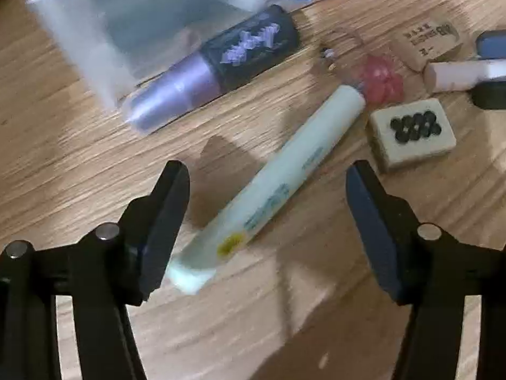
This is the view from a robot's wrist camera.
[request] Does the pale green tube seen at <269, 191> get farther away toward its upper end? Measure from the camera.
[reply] Yes.
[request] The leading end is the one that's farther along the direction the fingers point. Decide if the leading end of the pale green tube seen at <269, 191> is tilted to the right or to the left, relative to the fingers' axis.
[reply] Right.
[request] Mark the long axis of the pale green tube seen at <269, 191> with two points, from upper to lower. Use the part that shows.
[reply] <358, 89> and <174, 286>
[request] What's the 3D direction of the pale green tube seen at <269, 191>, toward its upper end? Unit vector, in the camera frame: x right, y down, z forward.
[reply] x=0.68, y=-0.72, z=0.17
